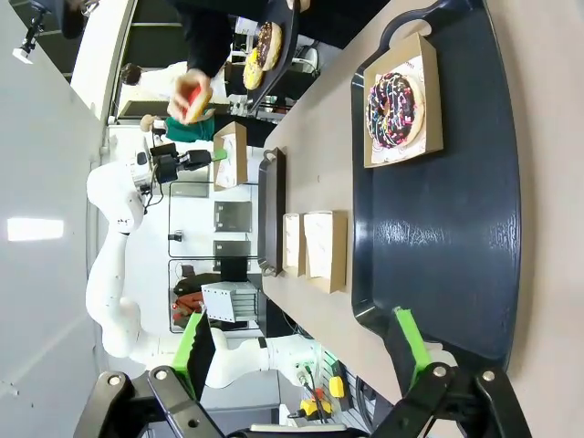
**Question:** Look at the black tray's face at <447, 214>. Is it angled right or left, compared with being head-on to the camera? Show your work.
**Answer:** Normal (right, down, forward): (-0.96, -0.02, -0.30)
Result: left

